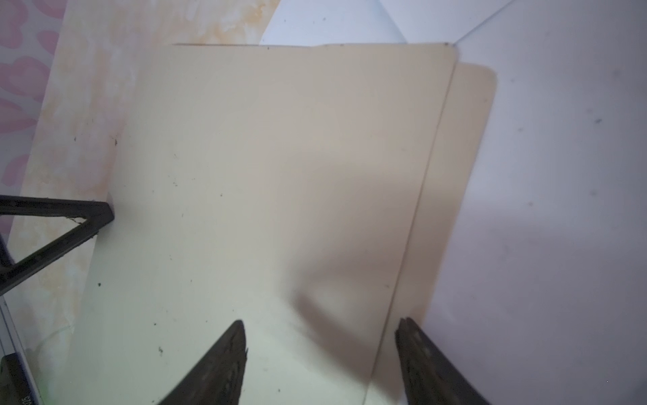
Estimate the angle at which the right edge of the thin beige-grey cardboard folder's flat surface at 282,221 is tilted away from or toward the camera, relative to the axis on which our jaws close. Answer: 25 degrees toward the camera
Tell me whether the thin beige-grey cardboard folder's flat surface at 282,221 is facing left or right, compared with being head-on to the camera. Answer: Left
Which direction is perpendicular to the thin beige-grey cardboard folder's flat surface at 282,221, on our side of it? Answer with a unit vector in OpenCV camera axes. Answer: (-0.40, -0.06, -0.91)
